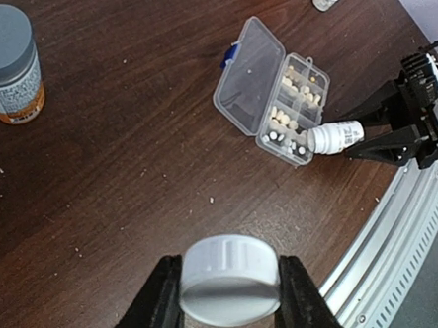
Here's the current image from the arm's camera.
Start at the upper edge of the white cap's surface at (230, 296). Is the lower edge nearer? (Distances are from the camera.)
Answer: No
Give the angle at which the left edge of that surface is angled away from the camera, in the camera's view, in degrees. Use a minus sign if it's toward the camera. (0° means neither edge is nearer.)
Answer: -3
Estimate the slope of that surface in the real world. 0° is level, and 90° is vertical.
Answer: 51 degrees
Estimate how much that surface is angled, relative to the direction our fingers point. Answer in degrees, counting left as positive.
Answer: -2
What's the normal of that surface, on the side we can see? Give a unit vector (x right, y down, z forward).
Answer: [0.00, 0.56, -0.83]
